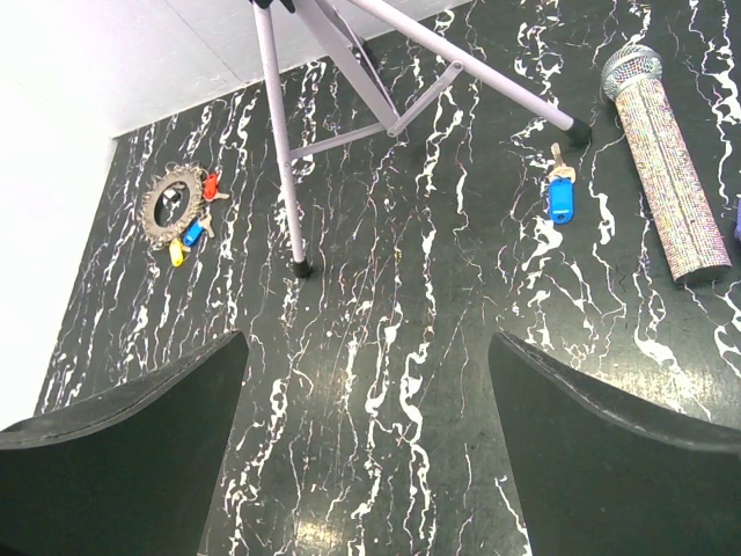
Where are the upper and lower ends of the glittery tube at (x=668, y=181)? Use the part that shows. (x=632, y=83) and (x=703, y=280)
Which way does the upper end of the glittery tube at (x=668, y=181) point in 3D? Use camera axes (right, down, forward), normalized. (-0.07, -0.93, 0.37)
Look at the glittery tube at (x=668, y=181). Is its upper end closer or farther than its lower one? farther
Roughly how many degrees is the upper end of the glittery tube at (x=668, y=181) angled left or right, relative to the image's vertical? left by 20°
